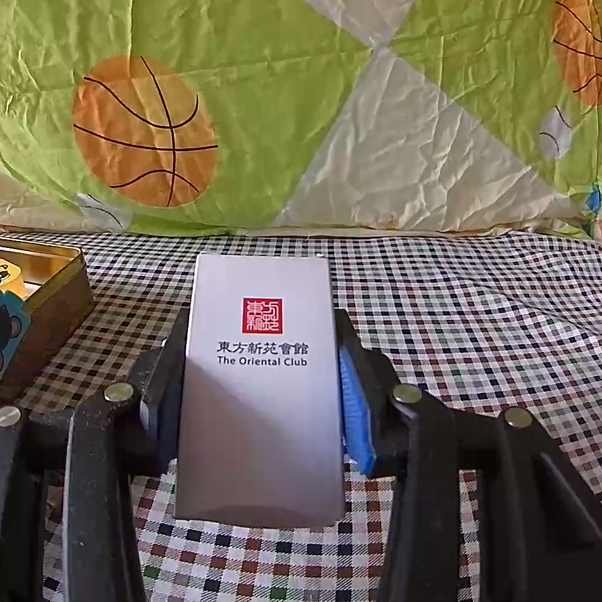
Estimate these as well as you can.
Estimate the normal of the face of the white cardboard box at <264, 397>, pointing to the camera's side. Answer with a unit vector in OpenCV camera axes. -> [0.11, -0.43, -0.89]
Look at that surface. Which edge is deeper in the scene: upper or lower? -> upper
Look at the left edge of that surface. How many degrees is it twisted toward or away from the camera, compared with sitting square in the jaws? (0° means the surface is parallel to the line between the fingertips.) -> toward by 1 degree
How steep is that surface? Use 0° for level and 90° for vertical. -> 30 degrees
